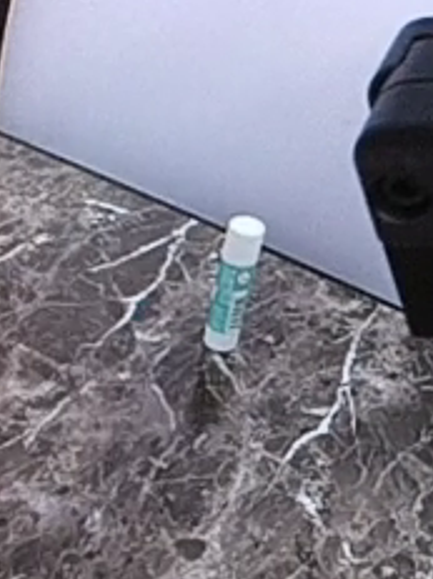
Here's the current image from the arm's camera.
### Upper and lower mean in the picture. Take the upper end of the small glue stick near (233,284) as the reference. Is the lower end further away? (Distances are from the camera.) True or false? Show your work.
Ends: lower (218,352); upper (250,216)
Axis, upper to lower (right, down, forward): (-0.16, 0.82, 0.55)
Result: True.

